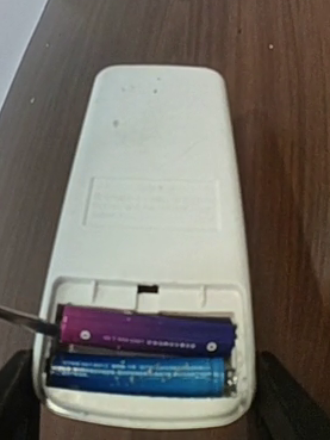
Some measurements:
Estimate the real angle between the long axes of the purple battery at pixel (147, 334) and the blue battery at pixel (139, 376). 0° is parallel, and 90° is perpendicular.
2 degrees
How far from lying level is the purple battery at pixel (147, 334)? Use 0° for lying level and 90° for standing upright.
48 degrees
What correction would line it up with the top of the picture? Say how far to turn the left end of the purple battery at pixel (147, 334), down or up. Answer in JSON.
{"turn": "down", "degrees": 5}
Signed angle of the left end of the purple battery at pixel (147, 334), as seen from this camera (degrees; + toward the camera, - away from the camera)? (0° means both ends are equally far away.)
-1
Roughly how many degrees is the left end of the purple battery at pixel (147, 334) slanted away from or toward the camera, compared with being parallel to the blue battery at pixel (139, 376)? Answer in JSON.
{"direction": "away", "degrees": 1}
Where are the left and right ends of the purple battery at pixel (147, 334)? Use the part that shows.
(60, 324) and (234, 338)
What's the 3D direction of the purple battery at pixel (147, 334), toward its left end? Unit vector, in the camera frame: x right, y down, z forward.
(-1.00, -0.07, 0.00)
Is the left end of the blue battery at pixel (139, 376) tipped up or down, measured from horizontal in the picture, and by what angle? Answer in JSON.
{"direction": "up", "degrees": 3}
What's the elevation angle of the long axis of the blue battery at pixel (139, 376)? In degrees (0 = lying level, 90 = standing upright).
48 degrees
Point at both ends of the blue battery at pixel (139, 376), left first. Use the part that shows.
(49, 368) and (230, 378)
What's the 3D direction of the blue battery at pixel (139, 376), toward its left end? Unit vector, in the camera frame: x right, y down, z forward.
(-1.00, -0.04, -0.03)
